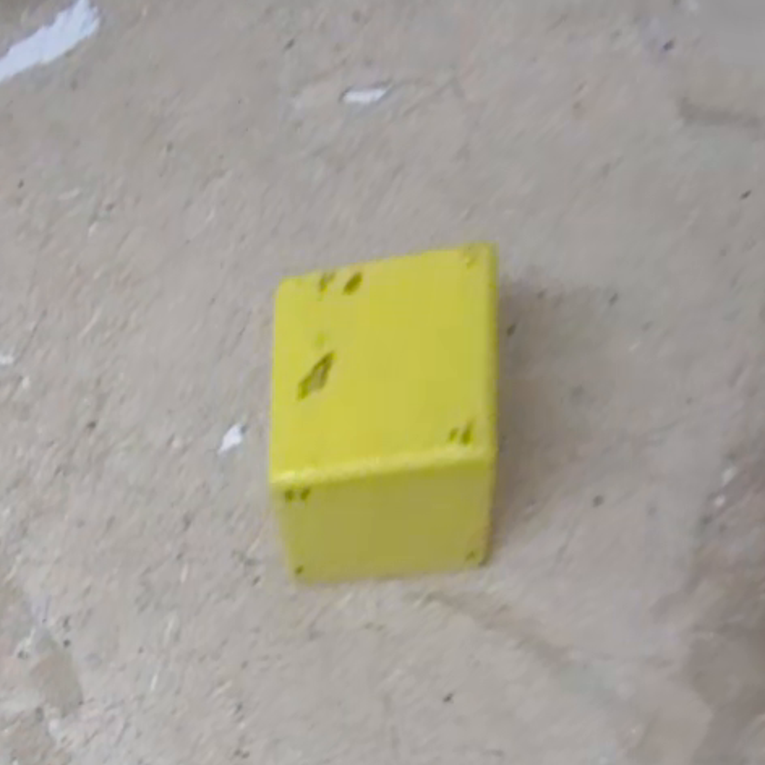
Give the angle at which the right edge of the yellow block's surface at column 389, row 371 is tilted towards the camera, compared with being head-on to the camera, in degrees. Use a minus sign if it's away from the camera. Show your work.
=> Normal (right, down, forward): [-0.07, -0.54, -0.84]
Result: 5
